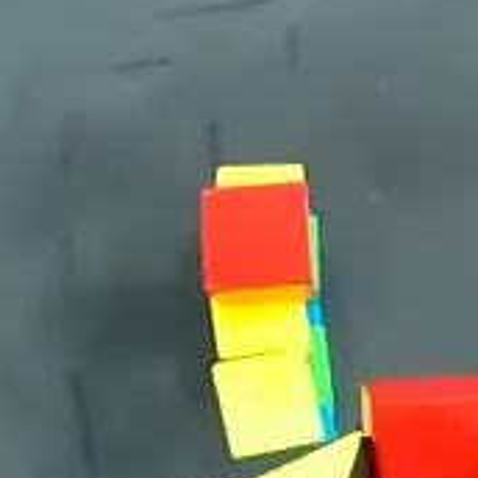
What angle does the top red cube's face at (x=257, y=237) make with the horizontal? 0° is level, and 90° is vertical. 0°
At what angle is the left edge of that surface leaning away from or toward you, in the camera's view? Away from me by 5°
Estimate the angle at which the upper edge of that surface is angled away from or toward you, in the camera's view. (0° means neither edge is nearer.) Away from me by 16°
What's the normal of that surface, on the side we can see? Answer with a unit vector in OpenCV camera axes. x=-0.11, y=-0.27, z=-0.96
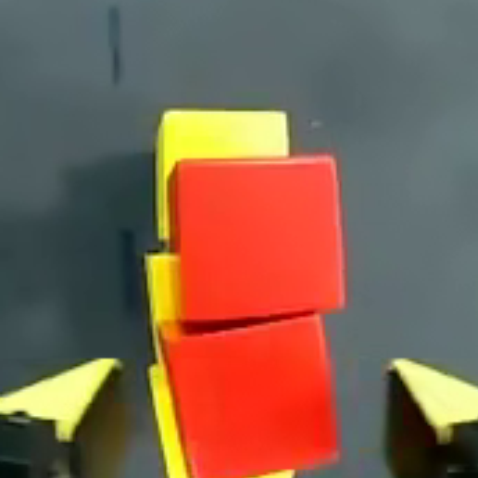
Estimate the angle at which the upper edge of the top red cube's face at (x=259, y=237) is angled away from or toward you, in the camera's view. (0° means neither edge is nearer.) Away from me by 1°
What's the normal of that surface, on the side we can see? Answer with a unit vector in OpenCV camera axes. x=0.19, y=-0.02, z=-0.98
